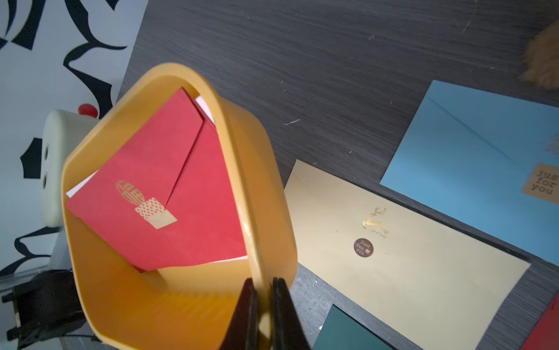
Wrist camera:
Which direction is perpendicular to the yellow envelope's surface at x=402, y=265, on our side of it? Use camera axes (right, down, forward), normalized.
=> x=-0.42, y=-0.05, z=-0.91
